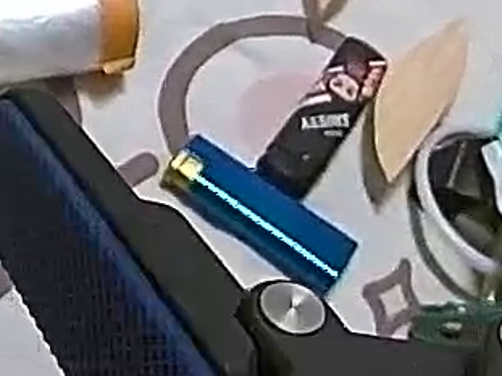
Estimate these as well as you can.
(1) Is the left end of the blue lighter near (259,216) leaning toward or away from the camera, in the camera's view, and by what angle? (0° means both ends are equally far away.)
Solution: 2° away.
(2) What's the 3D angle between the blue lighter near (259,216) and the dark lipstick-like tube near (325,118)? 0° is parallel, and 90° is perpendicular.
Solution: 87°.
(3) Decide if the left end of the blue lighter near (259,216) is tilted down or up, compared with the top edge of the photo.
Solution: Up.
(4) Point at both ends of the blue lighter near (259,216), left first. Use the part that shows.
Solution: (174,154) and (342,277)
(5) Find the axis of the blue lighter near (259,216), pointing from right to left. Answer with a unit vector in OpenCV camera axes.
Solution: [-0.82, -0.57, 0.07]
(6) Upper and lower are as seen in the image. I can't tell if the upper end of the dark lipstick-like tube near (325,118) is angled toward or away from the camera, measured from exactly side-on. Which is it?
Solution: Away.
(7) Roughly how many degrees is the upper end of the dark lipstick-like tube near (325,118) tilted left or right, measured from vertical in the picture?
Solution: 36° right.
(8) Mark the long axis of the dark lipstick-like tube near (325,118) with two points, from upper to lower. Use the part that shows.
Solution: (374,47) and (273,188)
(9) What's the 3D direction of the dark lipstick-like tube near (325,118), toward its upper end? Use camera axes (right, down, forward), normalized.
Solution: [0.54, -0.63, 0.57]
